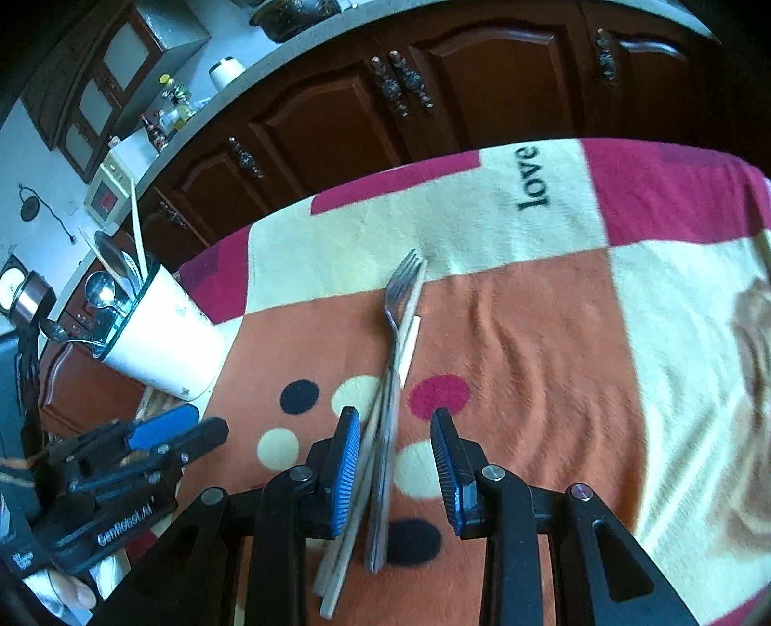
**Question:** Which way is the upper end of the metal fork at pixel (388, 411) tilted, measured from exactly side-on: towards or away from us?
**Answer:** Away

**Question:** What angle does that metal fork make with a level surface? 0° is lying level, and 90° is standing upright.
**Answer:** 1 deg

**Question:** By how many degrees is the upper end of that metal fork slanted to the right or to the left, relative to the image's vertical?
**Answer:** 4 deg right

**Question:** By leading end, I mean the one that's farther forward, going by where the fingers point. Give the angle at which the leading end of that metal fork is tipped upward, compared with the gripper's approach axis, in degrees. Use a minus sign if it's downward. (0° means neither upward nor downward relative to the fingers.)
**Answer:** 45

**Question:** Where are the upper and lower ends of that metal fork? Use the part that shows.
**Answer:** (400, 248) and (375, 573)

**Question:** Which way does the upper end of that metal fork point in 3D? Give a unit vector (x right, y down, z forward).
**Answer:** x=0.08, y=-0.80, z=0.59

